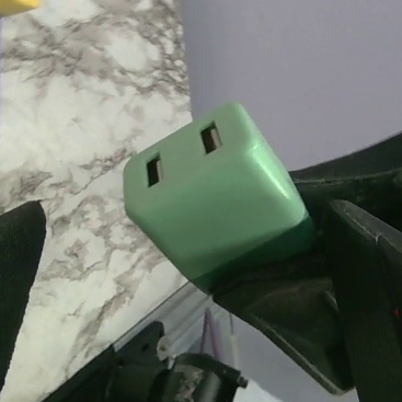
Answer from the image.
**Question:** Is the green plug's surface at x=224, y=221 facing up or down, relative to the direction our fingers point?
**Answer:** Up

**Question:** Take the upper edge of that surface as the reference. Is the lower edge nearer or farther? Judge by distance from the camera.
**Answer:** Farther

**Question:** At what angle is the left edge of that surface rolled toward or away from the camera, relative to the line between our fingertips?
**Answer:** Toward the camera by 6°

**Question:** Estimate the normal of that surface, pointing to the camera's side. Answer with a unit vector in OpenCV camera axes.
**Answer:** x=0.11, y=0.66, z=-0.75

